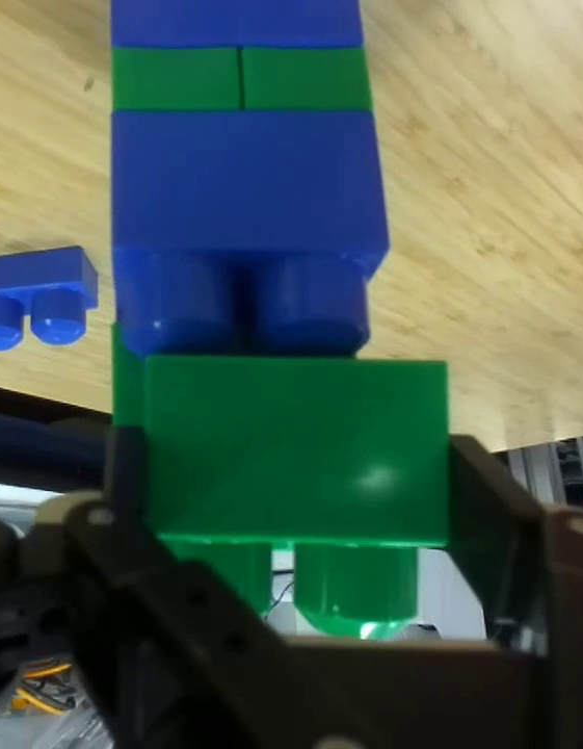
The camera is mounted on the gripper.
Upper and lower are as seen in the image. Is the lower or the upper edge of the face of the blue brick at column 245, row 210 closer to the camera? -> The lower edge
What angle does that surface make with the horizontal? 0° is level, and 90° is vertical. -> 86°
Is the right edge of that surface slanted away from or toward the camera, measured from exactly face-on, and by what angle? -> 2° away from the camera
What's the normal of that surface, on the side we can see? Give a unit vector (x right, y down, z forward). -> x=0.10, y=-0.28, z=-0.96
